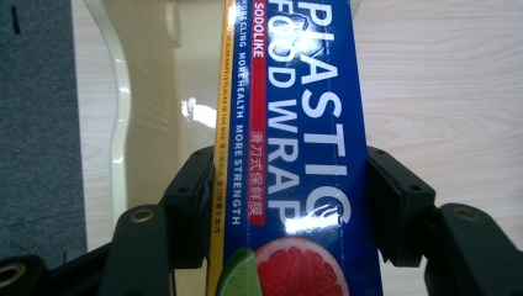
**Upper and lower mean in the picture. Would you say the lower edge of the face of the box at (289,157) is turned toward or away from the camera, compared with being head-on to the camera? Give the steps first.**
Normal (right, down, forward): (0.08, -0.32, -0.94)
Result: Toward.

